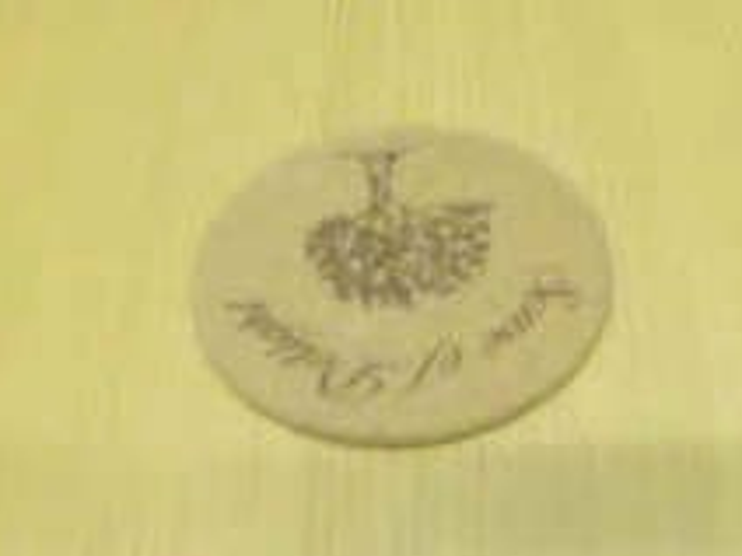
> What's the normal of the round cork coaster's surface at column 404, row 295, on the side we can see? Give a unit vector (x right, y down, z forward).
[-0.11, -0.60, -0.79]
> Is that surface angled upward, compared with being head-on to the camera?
yes
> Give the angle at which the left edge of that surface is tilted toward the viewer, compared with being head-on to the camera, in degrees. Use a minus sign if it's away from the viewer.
-6
